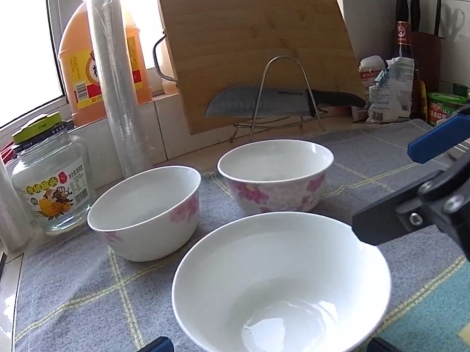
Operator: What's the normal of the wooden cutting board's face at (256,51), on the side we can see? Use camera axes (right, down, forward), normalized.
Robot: x=0.38, y=-0.02, z=-0.92
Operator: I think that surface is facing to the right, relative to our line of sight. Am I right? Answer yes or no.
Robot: Yes
